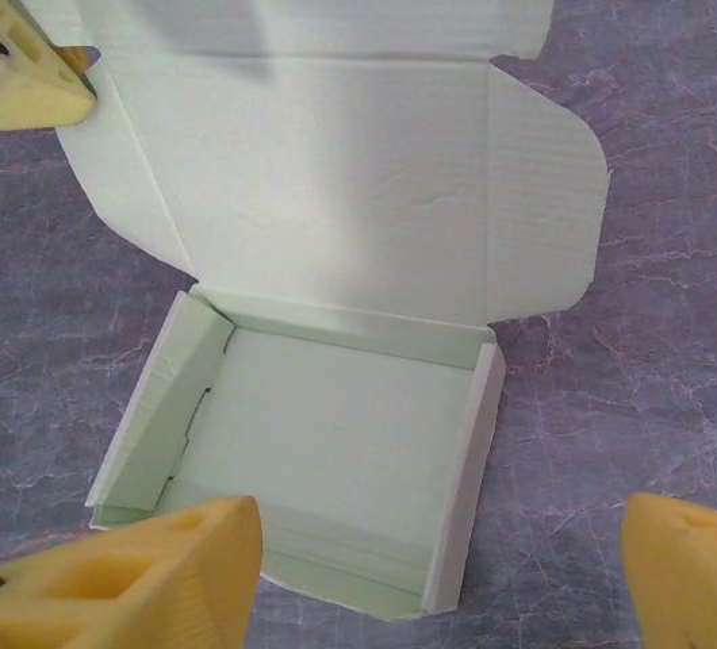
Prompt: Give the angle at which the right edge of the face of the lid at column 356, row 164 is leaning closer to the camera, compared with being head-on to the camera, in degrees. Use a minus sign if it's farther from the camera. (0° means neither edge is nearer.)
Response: 28

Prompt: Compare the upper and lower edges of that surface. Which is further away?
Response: The lower edge.

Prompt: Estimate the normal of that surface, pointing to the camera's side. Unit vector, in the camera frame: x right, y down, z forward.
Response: (-0.41, 0.66, -0.63)

